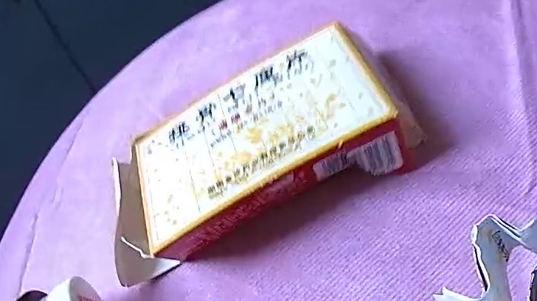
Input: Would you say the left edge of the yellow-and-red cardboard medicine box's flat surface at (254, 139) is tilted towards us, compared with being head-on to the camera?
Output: No.
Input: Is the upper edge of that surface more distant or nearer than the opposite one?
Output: More distant.
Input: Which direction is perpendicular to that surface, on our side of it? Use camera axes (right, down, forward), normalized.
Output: x=-0.38, y=-0.55, z=-0.74
